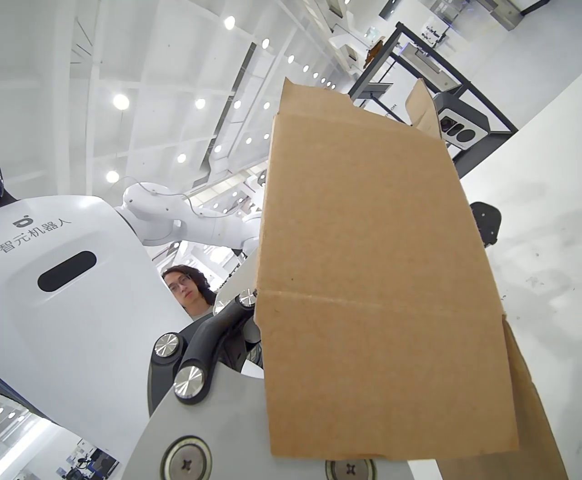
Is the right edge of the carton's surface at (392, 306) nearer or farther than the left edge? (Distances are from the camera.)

farther

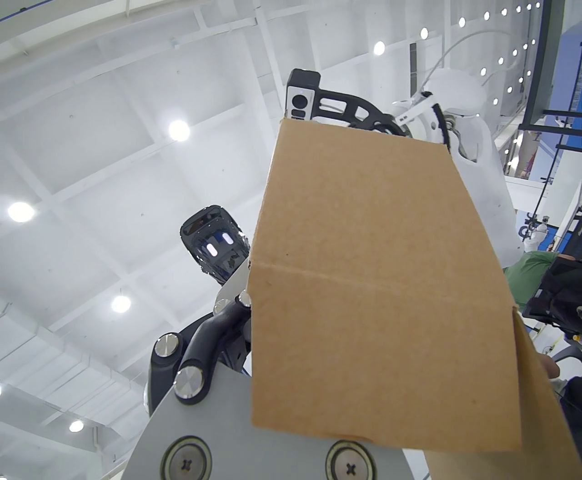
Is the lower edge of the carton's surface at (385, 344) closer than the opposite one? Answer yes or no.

no

